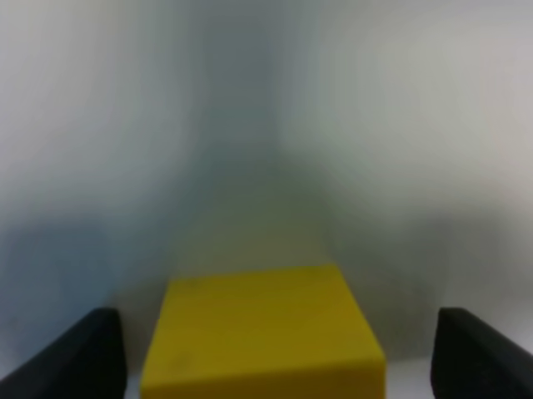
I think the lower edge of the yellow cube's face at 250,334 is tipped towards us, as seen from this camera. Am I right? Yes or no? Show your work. Normal (right, down, forward): [-0.04, -0.94, -0.33]
Result: yes
